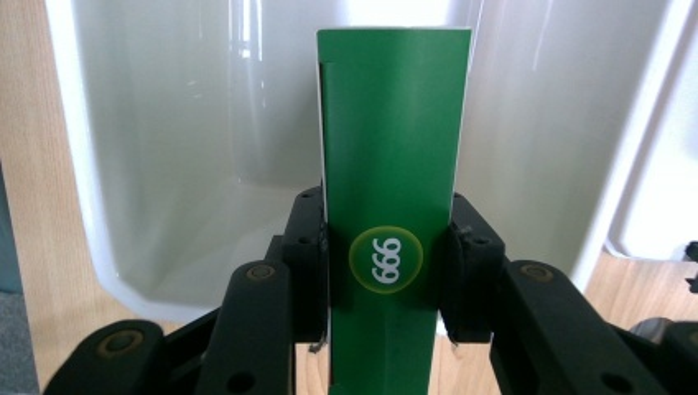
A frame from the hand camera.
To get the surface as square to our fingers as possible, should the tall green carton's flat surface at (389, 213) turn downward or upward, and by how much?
Turn it 1° downward
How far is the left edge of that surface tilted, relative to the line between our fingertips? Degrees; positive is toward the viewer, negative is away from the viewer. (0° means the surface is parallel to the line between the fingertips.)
1
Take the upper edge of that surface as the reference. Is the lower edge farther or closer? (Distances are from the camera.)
Farther
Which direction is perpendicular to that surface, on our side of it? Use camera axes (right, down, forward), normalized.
[0.02, 0.29, -0.96]
